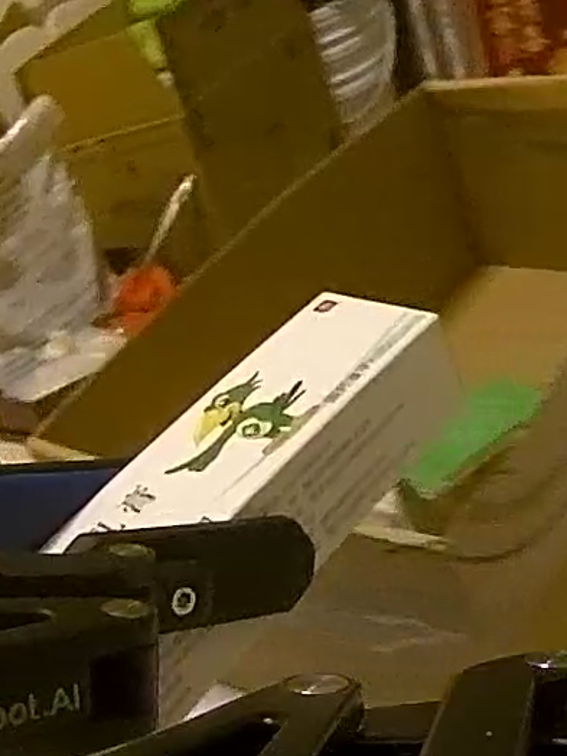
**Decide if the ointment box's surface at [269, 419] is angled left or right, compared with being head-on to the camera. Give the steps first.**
Normal (right, down, forward): x=-0.33, y=-0.77, z=-0.55
Result: Left

